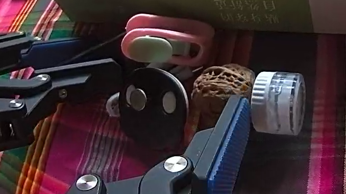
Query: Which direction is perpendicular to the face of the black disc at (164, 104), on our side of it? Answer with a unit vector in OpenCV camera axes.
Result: [-0.54, -0.09, -0.83]
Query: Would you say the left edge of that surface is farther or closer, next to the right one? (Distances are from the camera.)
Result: farther
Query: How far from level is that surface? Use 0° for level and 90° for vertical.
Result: 22°
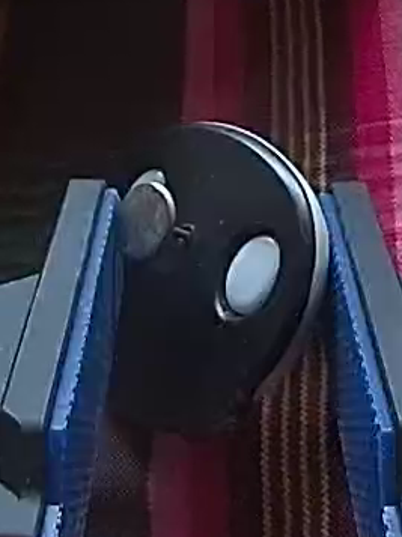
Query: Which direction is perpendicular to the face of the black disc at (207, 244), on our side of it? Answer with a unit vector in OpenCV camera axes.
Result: [-0.55, -0.12, -0.83]
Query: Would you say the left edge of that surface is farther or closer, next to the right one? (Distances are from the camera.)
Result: farther
